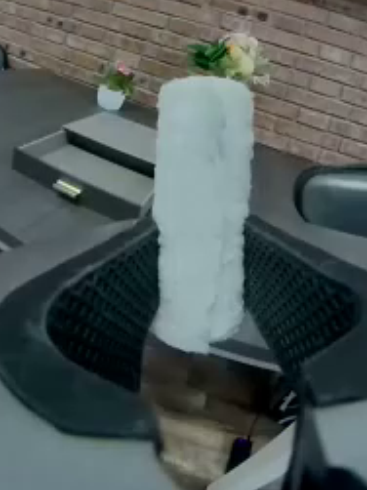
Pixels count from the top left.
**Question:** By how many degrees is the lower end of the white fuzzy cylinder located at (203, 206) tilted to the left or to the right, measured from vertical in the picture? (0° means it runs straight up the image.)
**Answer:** 1° to the left

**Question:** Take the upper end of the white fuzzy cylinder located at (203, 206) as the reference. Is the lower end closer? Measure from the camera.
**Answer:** No

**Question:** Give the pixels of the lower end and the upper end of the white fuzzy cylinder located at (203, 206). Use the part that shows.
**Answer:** (200, 350) and (205, 77)

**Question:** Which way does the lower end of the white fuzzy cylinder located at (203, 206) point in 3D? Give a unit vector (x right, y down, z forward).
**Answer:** x=-0.01, y=0.91, z=0.41

